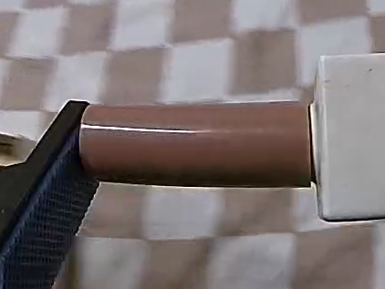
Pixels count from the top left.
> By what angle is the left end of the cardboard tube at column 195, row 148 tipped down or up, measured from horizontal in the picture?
up by 1 degree
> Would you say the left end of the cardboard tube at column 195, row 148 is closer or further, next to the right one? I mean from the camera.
further
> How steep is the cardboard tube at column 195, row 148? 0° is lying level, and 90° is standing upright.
8 degrees
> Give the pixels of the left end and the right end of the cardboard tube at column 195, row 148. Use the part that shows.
column 78, row 143 and column 311, row 147
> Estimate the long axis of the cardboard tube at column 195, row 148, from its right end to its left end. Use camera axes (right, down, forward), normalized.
(-0.97, 0.00, 0.23)
